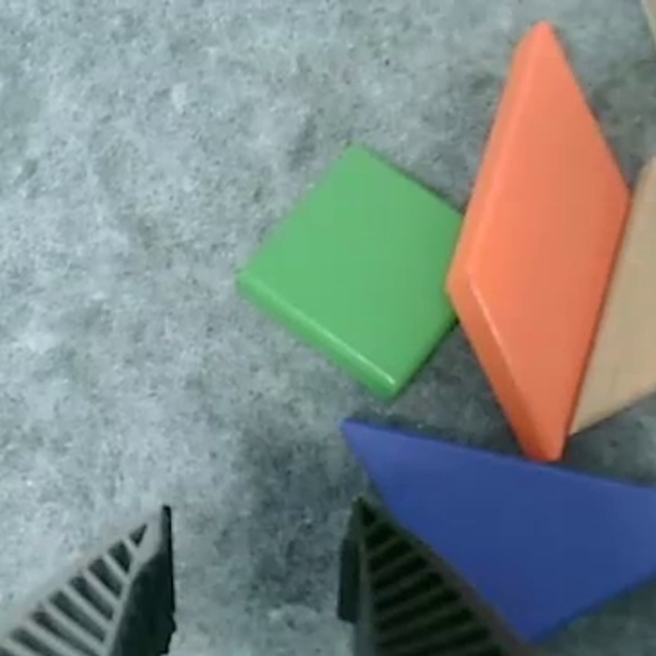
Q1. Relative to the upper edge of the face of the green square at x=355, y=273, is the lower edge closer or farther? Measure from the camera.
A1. closer

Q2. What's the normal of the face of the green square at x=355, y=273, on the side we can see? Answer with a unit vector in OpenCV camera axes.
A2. x=-0.05, y=-0.30, z=-0.95

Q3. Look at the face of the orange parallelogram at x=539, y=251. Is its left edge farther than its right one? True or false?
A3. false

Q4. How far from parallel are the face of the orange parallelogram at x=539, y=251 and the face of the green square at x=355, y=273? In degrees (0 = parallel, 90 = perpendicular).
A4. 34°

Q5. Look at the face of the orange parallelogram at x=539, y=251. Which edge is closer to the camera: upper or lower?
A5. lower

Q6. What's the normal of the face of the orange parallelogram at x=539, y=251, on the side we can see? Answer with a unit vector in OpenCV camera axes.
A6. x=0.50, y=-0.13, z=-0.86

